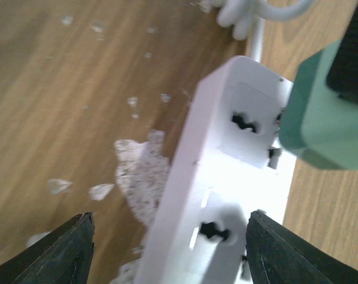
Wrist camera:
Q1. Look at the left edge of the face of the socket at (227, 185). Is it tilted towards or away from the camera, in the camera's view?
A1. Towards the camera.

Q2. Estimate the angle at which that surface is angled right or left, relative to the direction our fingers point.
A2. 21° right.

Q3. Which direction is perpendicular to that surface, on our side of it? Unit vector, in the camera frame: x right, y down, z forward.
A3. [0.35, -0.11, -0.93]

